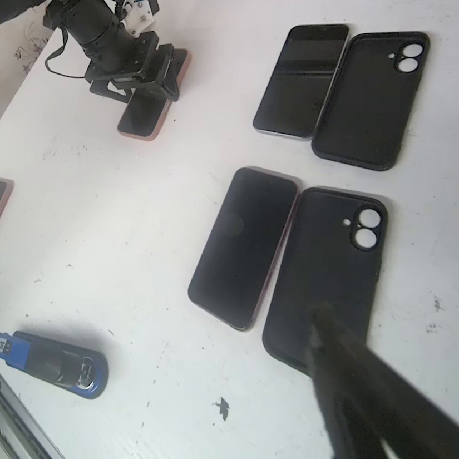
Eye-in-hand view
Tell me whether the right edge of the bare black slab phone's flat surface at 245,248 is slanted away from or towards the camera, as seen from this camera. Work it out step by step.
Normal (right, down, forward): (-0.34, -0.31, -0.89)
Result: Towards the camera.

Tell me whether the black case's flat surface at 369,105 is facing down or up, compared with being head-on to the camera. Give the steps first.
Normal (right, down, forward): (-0.32, -0.34, -0.88)
Result: Up.

